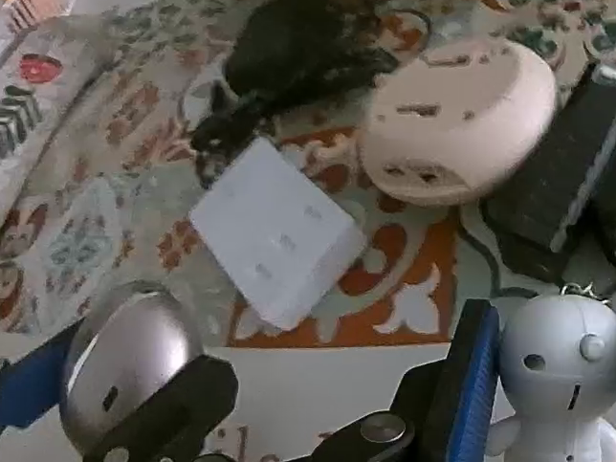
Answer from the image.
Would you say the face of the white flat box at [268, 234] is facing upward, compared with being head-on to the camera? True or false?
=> true
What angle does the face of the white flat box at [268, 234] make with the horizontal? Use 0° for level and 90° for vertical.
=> 3°
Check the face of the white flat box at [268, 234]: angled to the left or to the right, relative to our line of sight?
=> left
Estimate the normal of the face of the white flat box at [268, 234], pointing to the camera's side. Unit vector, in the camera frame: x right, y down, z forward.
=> [-0.52, -0.46, -0.72]
